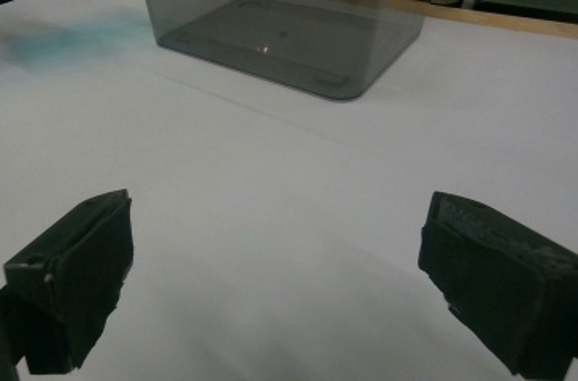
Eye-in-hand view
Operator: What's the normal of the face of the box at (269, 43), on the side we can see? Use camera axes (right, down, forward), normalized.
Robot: (-0.54, 0.59, -0.60)
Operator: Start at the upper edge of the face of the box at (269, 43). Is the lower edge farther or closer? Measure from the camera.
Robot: farther
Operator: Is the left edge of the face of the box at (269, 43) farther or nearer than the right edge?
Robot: farther
